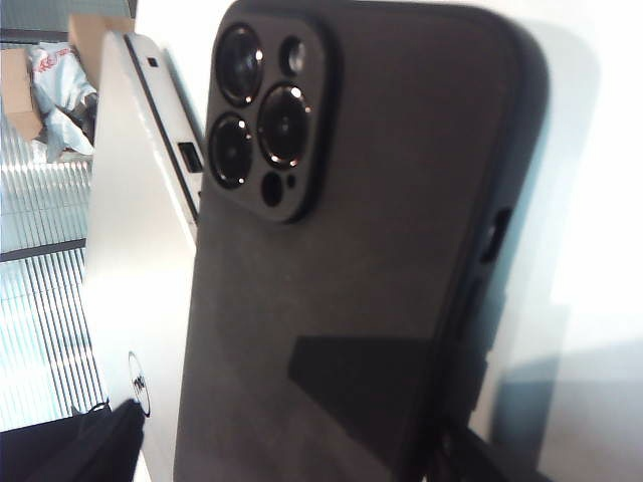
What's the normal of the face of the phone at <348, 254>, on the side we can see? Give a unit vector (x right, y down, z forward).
x=-0.71, y=0.16, z=-0.69
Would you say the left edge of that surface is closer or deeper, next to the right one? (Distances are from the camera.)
deeper
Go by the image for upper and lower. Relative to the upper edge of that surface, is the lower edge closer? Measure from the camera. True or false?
false
